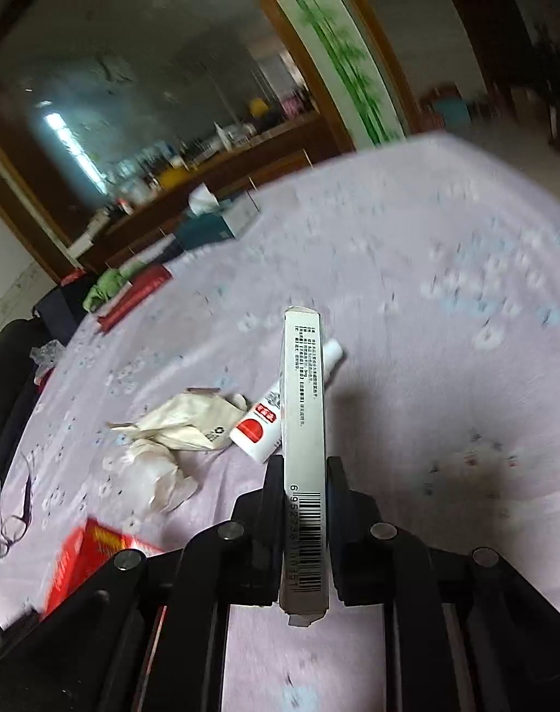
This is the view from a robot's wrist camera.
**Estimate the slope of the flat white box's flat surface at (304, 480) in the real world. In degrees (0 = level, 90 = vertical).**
36°

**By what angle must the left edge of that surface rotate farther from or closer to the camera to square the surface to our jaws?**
turn it farther from the camera by 8°

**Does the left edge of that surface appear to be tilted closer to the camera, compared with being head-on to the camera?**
yes

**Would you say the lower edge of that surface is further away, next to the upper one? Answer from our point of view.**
no

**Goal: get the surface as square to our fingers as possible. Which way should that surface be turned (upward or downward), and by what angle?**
turn it down by 41°

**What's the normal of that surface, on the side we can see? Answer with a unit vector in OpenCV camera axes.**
x=0.10, y=-0.49, z=-0.87

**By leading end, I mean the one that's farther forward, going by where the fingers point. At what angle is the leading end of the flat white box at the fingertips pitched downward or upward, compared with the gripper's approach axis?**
up by 49°

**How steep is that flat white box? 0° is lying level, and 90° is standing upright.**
14°

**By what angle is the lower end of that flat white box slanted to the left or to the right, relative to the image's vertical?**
right by 1°

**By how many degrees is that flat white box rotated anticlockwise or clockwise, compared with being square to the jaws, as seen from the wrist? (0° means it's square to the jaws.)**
anticlockwise by 1°

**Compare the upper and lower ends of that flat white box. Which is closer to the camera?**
lower

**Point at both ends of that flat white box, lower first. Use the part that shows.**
(307, 626) and (301, 306)

